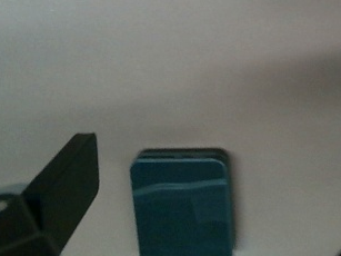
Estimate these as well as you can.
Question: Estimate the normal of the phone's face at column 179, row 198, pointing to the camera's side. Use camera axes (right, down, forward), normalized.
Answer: [-0.23, 0.46, -0.86]

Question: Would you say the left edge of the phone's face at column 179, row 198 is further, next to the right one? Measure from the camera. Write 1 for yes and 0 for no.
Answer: 1

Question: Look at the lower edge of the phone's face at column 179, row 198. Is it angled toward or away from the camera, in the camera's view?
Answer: away from the camera

